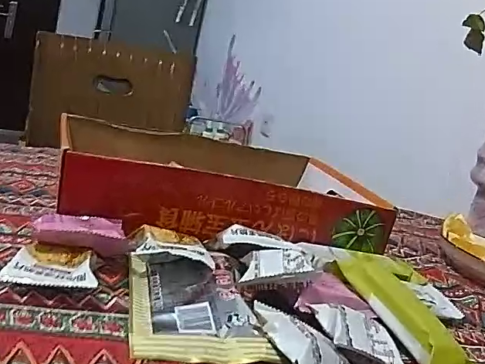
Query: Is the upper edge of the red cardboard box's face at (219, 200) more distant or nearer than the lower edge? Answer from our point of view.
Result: nearer
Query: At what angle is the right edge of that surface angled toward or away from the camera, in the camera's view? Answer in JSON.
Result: {"direction": "away", "degrees": 15}
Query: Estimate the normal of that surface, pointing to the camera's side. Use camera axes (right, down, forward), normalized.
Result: [0.28, 0.29, -0.92]
